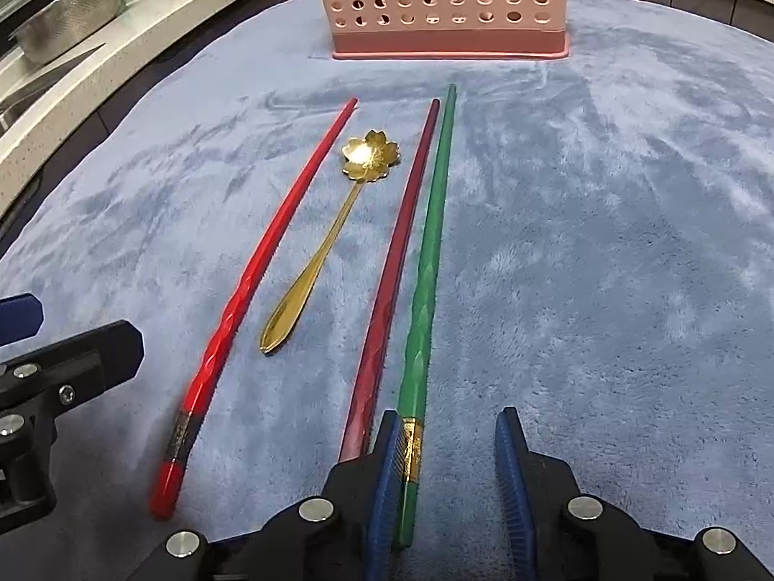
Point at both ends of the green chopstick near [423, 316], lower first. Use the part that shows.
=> [401, 548] and [451, 84]
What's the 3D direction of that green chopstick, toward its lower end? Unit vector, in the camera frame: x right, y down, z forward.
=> [-0.14, 0.80, -0.58]
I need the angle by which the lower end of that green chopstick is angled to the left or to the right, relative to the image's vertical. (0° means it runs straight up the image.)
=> Left by 6°
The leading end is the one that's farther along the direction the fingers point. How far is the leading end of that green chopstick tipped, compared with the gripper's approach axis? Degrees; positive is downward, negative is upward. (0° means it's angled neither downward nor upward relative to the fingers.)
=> -42
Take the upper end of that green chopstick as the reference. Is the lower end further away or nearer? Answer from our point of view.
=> Nearer
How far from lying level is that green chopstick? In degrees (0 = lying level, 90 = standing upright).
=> 0°
